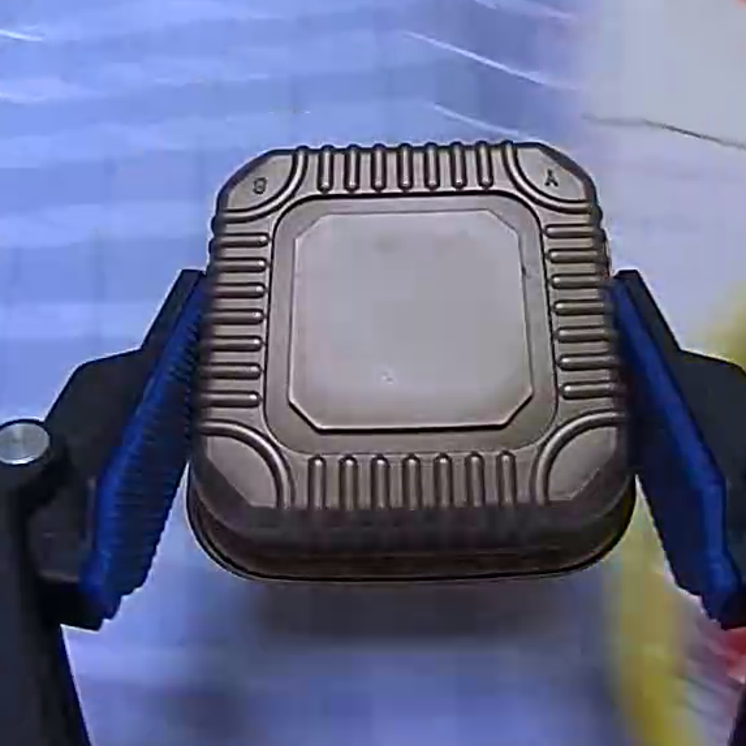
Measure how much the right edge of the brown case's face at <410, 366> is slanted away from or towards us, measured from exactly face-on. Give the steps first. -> Normal (right, down, forward): (-0.05, -0.27, -0.96)
Result: towards us by 1 degree
